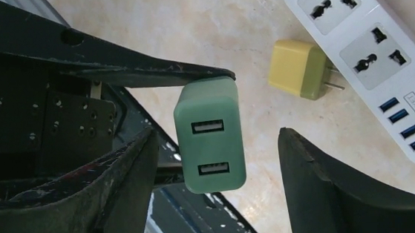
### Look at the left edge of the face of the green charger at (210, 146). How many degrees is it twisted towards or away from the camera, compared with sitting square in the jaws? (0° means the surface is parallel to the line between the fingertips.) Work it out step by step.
Normal (right, down, forward): x=-0.08, y=0.29, z=-0.95
Line between the fingertips: x=1.00, y=0.01, z=-0.05
Result: Away by 2°

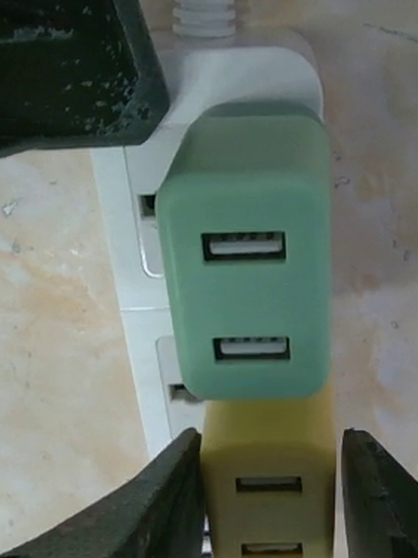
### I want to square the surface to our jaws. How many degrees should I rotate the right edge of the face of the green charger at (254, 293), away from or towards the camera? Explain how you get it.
Normal (right, down, forward): x=-0.09, y=0.43, z=-0.90
Line between the fingertips: x=0.99, y=0.00, z=-0.12
Result: Turn it towards the camera by 1°

